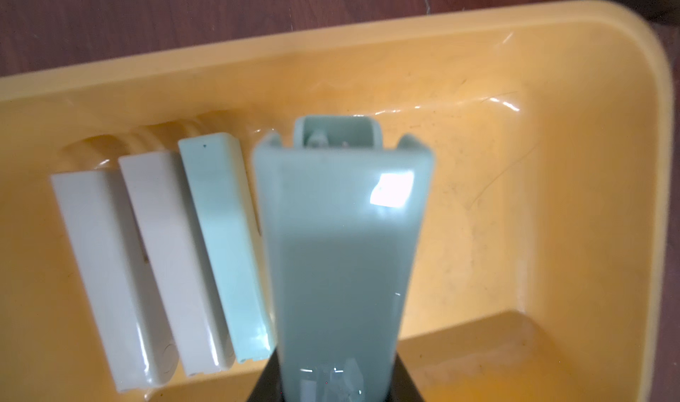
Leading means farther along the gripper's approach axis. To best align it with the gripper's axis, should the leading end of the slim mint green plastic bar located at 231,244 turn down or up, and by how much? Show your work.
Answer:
Ends: upper 205,134; lower 259,362
Axis, lower to upper (right, down, forward): (-0.16, -0.97, -0.20)
Fingers: (-0.01, -0.48, 0.87)
Result: Turn it 73° down.
